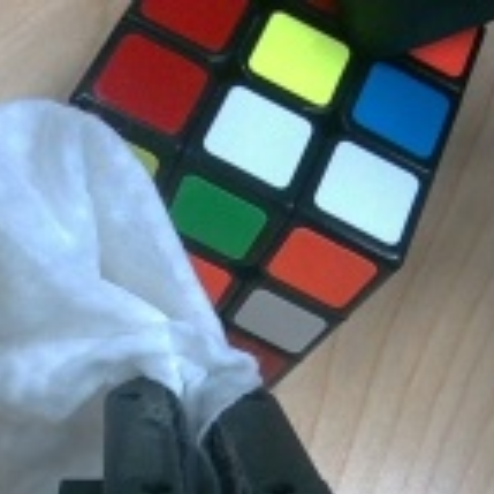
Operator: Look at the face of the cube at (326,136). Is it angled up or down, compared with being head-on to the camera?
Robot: up
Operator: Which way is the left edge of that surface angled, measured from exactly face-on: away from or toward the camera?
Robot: toward
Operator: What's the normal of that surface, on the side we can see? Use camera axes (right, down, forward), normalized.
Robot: [0.23, -0.36, -0.90]
